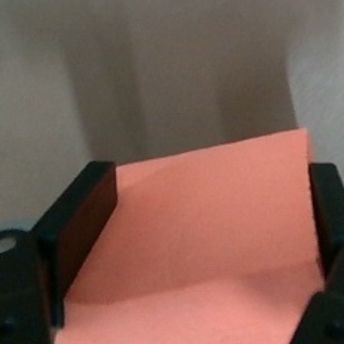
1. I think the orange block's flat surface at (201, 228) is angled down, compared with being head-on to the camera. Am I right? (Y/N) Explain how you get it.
Normal (right, down, forward): [-0.27, -0.83, -0.49]
Result: N
